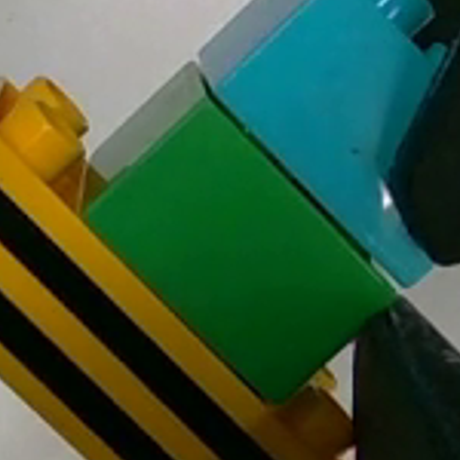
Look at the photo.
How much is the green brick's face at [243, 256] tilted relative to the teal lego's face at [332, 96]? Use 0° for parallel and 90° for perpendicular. 12 degrees
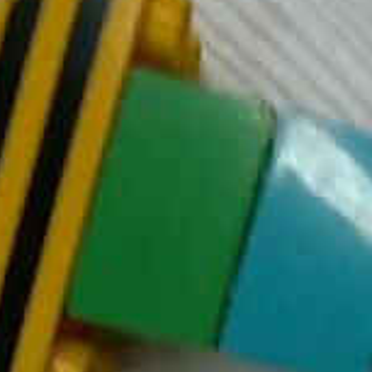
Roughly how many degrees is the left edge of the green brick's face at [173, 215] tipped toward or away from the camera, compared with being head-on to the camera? away from the camera by 6 degrees
